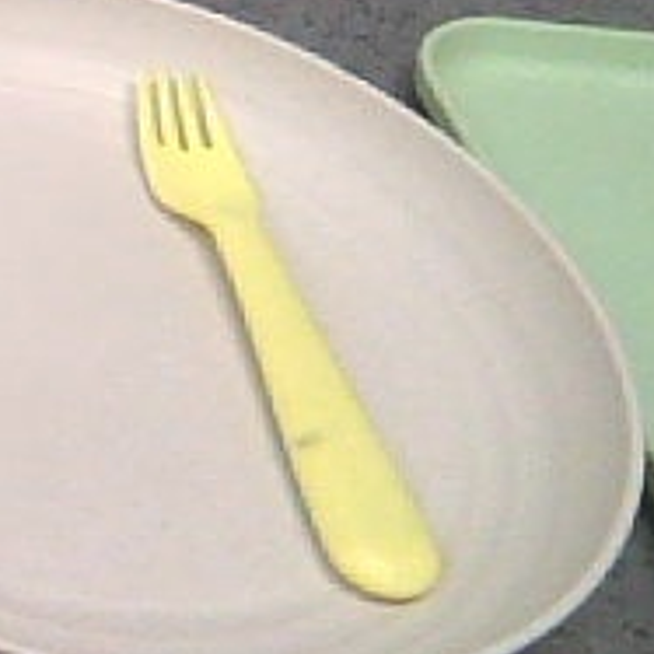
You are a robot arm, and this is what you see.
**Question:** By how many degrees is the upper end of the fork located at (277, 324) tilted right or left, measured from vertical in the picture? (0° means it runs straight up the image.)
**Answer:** left by 26°

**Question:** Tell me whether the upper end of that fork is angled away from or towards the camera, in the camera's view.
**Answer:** away

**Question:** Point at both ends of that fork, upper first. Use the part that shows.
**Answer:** (155, 72) and (410, 599)

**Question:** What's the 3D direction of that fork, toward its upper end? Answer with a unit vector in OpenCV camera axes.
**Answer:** (-0.31, -0.68, 0.66)

